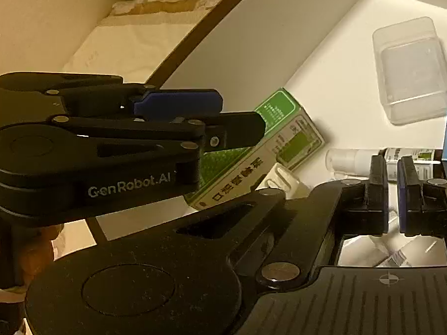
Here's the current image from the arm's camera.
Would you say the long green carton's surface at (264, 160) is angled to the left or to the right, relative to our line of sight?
to the right
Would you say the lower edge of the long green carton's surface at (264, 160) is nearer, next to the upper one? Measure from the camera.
nope
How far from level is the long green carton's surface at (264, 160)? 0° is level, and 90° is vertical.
89 degrees
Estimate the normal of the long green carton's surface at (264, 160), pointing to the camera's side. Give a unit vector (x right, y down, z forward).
[0.39, 0.64, -0.67]
